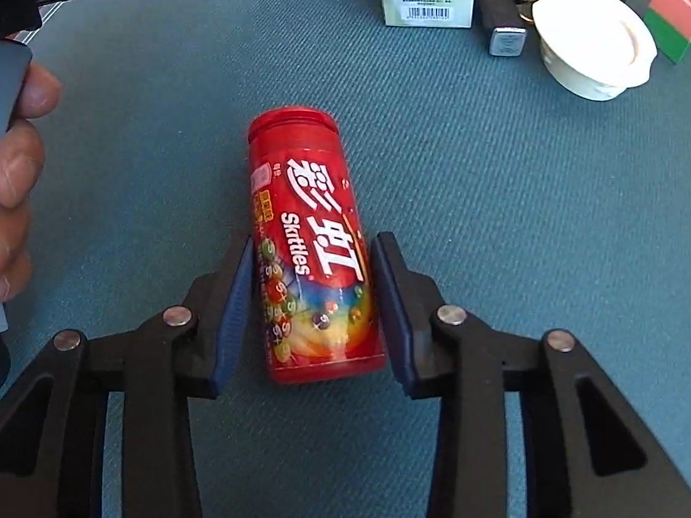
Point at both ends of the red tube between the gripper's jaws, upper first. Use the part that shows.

(287,107) and (328,379)

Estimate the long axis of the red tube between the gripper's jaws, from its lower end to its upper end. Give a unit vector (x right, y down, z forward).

[-0.18, -0.95, 0.26]

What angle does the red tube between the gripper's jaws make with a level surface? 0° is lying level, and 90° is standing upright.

0 degrees

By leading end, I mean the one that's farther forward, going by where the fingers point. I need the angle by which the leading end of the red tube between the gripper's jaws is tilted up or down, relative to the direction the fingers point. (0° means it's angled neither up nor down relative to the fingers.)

42 degrees up

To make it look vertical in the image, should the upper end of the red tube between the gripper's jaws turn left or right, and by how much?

turn it 9 degrees right

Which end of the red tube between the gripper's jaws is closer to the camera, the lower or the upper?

lower

